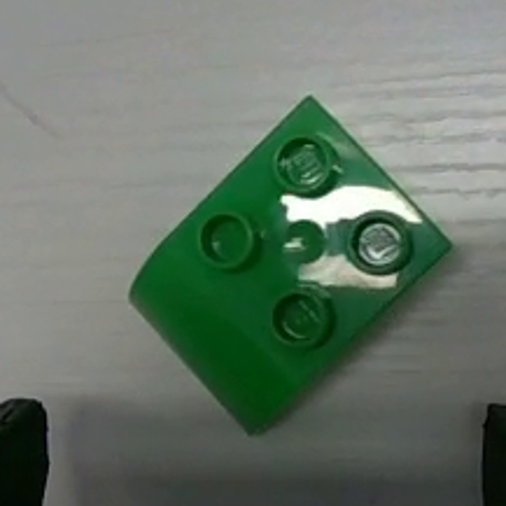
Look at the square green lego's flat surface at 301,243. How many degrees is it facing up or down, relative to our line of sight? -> 3 degrees up
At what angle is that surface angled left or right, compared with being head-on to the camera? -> 6 degrees left
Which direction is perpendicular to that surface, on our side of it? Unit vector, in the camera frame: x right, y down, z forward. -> x=-0.15, y=-0.05, z=-0.99
